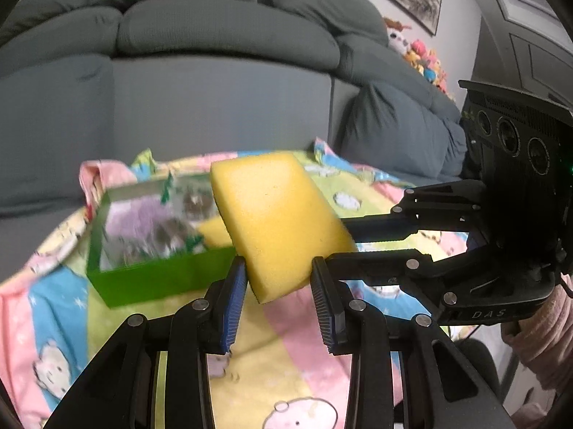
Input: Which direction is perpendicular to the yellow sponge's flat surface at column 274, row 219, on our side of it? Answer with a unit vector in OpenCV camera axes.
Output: x=0.28, y=-0.55, z=-0.79
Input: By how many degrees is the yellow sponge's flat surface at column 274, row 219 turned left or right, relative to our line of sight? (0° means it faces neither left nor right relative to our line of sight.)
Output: 16° right
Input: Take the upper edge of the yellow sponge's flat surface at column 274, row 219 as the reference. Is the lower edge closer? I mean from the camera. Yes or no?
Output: yes
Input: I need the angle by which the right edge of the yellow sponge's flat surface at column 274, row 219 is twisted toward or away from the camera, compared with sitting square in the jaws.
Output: 14° away from the camera
